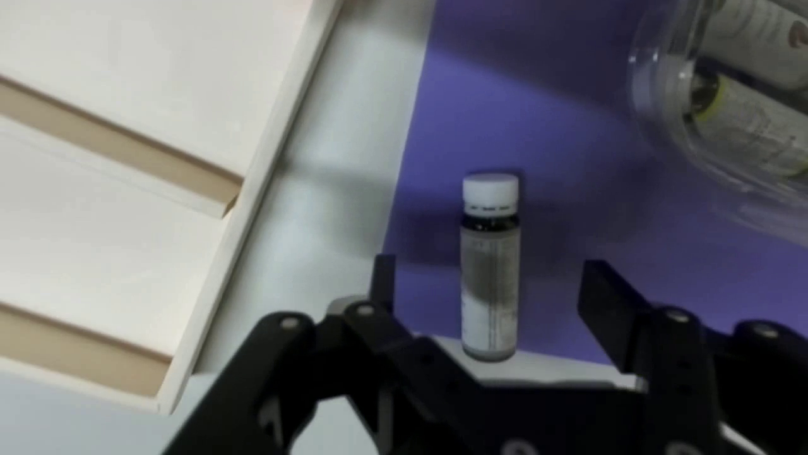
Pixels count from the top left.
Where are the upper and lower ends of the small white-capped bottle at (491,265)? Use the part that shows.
(494,173) and (488,361)

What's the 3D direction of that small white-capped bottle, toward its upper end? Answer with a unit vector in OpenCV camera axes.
(-0.02, -0.97, -0.24)

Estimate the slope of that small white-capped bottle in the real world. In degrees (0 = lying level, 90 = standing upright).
4 degrees

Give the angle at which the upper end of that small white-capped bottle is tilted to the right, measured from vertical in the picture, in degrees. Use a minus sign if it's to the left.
2

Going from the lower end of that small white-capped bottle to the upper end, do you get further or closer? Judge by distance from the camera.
Closer

